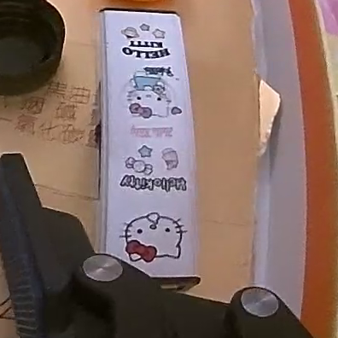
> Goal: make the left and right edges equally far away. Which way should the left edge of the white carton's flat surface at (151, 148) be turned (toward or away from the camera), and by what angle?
Turn it away from the camera by 12 degrees
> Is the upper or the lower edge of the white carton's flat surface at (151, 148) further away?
Upper
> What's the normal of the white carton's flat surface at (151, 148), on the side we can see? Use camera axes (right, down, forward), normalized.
[0.23, -0.39, -0.89]
